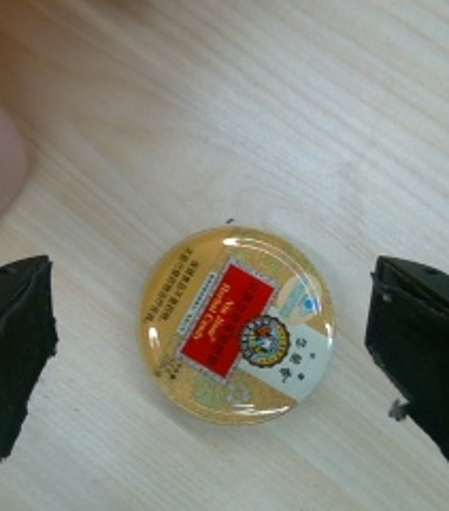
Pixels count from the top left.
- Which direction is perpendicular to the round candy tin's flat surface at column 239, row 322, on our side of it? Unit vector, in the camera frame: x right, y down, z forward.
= x=0.08, y=-0.08, z=-0.99
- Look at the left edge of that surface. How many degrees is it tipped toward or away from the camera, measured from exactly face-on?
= 7° toward
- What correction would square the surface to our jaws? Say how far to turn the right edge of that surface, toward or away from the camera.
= turn it 2° away from the camera
